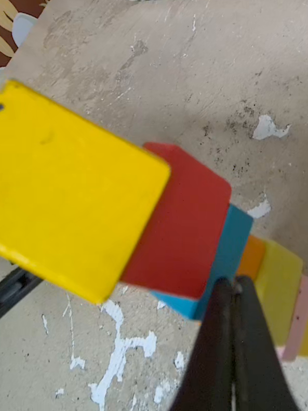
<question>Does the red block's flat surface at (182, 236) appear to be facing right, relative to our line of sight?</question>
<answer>Yes.</answer>
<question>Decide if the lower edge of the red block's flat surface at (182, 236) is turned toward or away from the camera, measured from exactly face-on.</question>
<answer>Away.</answer>
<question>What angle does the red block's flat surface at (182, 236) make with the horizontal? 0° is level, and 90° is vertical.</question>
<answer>81 deg.</answer>
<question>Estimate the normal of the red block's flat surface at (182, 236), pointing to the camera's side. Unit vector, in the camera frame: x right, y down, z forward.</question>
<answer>[0.57, 0.16, -0.81]</answer>
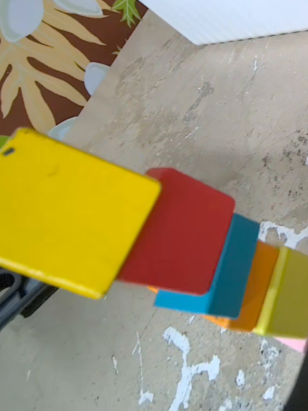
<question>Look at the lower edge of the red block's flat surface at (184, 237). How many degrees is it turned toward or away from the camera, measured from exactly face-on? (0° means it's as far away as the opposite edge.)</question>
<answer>Away by 6 deg.</answer>
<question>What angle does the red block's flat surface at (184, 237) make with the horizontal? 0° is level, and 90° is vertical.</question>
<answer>84 deg.</answer>
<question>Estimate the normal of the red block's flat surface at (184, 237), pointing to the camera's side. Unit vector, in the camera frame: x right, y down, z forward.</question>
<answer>[0.42, 0.03, -0.91]</answer>
